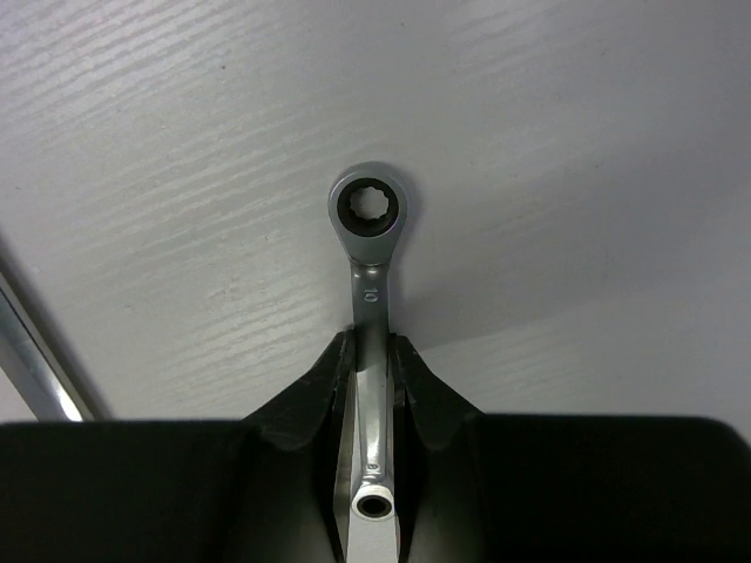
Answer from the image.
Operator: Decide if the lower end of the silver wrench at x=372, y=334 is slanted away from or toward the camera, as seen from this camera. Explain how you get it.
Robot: Ends: lower x=377, y=520; upper x=367, y=163
Axis, upper to lower (right, down, forward): (0.02, 0.92, 0.38)
Result: Away
